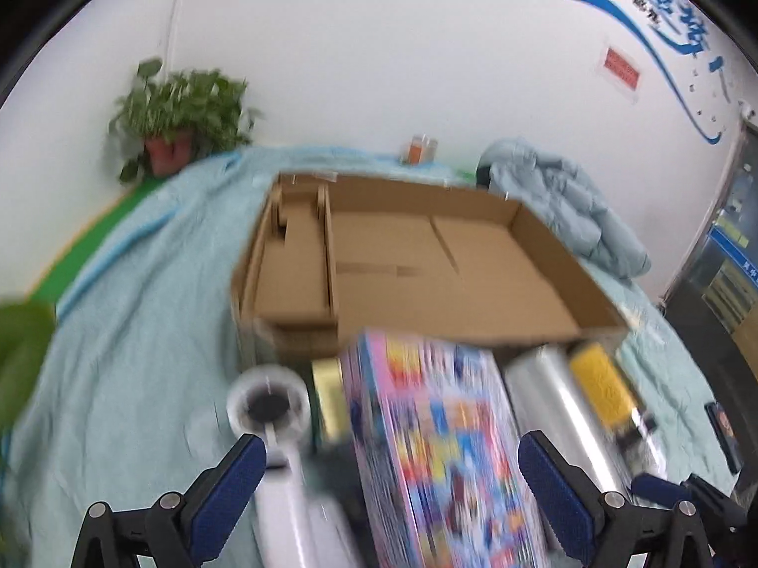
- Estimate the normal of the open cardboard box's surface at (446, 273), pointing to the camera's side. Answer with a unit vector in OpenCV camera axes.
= (0.14, -0.77, -0.63)
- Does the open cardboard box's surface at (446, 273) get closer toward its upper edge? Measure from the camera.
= No.
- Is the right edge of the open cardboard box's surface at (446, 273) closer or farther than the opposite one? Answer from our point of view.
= Farther.
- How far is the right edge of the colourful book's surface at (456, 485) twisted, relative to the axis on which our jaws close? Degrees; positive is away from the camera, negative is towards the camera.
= 24
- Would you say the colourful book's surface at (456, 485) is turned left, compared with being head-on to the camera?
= No.
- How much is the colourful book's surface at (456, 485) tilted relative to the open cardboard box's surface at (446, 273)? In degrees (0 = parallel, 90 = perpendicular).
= 17°.
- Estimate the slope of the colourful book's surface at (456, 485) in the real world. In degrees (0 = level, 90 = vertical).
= 17°.
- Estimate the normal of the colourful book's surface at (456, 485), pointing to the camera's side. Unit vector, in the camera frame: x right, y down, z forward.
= (0.39, -0.62, -0.68)
